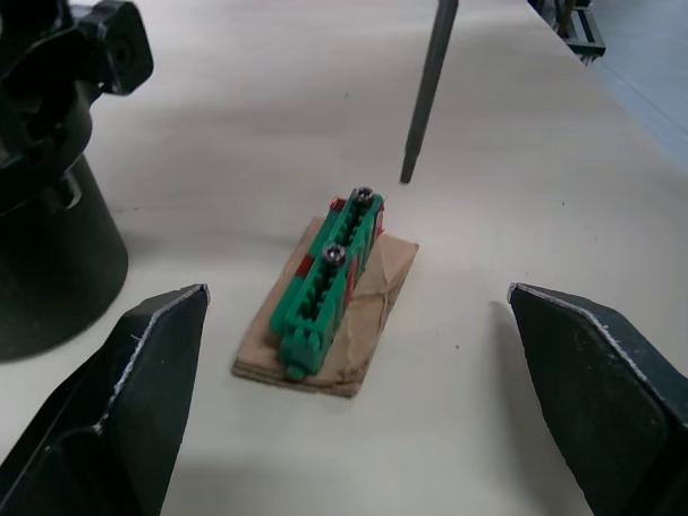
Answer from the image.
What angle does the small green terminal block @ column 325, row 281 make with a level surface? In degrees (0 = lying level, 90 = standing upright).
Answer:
2 degrees.
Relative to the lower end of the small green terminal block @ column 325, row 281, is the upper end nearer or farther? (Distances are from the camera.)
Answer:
Farther.
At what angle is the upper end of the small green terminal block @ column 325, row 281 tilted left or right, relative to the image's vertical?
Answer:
24 degrees right.
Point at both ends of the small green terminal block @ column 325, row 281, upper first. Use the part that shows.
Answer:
column 367, row 187 and column 283, row 376
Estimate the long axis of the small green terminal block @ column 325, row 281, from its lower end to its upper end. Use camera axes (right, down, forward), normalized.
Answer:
[0.30, -0.71, 0.64]
